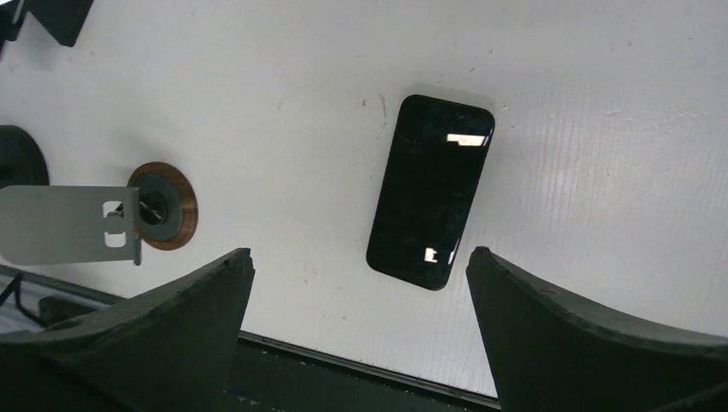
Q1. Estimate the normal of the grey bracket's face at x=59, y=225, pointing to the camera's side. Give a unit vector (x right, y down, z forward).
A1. x=0.43, y=0.25, z=-0.87

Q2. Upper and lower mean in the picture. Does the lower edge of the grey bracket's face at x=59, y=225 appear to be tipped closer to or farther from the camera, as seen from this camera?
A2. Farther from the camera.

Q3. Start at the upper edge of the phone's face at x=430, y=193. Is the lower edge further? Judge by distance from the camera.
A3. Yes.

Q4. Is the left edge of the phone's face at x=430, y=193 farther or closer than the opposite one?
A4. Farther.

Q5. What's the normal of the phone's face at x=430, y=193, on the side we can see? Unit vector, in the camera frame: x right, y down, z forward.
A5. x=-0.34, y=0.18, z=-0.92

